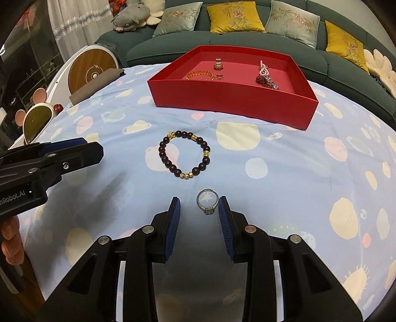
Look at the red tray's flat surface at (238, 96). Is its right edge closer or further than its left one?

Closer.

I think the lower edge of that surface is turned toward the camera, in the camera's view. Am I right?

No.

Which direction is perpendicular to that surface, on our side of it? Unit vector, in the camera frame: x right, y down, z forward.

x=-0.33, y=0.80, z=-0.50

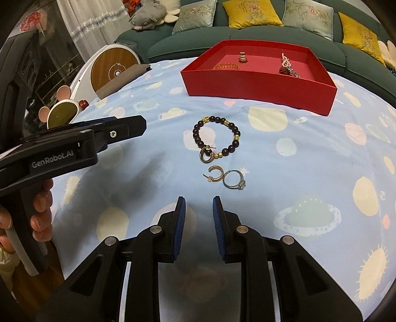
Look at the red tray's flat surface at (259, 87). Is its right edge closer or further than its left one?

Closer.

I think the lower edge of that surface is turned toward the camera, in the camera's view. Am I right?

No.

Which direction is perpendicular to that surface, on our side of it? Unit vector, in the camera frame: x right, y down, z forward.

x=-0.40, y=0.81, z=-0.42

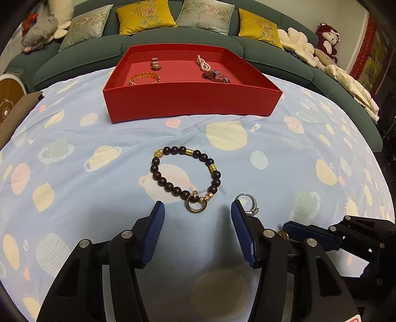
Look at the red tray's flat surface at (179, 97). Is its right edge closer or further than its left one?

Further.

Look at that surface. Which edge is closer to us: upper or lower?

Upper.

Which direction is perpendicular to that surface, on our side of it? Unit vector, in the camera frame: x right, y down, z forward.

x=0.23, y=0.83, z=-0.52

